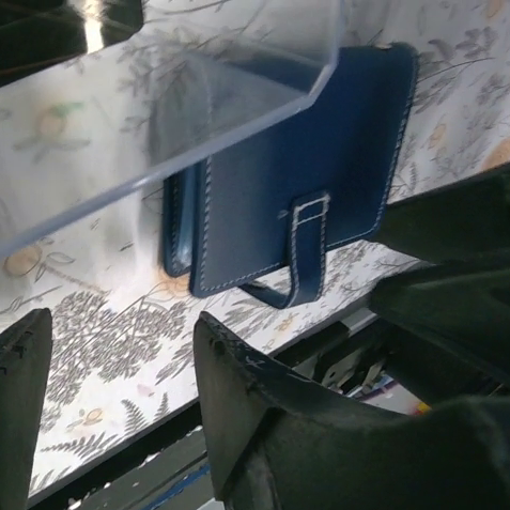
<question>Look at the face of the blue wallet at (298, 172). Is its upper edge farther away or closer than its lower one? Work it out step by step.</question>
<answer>Normal (right, down, forward): (0.66, 0.37, -0.66)
Result: closer</answer>
